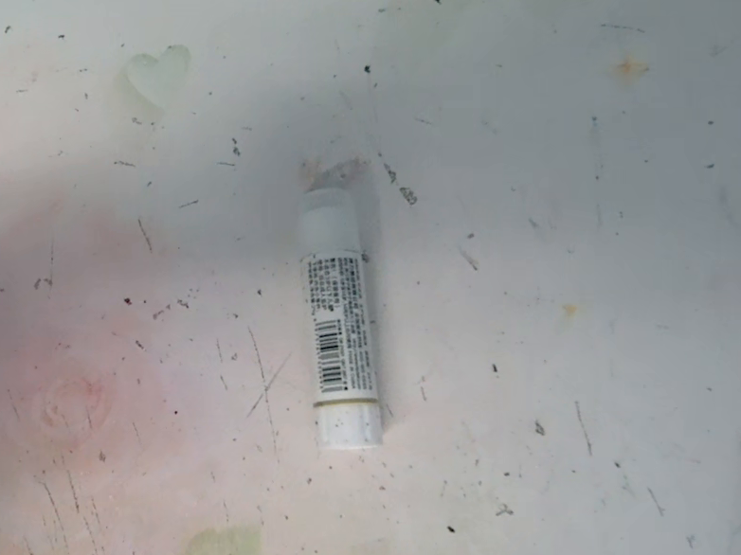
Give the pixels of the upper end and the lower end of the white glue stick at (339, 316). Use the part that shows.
(326, 187) and (352, 449)

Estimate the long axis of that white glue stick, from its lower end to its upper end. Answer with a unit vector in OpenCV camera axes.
[-0.11, -0.95, 0.28]

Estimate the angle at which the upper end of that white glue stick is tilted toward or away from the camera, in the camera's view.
14 degrees away

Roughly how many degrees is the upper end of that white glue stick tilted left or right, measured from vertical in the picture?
6 degrees left

